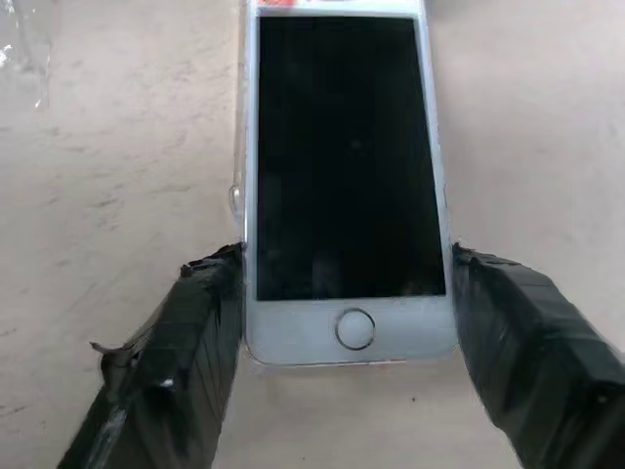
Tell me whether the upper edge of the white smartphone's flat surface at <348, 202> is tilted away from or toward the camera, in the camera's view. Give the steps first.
Normal (right, down, forward): [0.07, -0.23, -0.97]
Result: Away
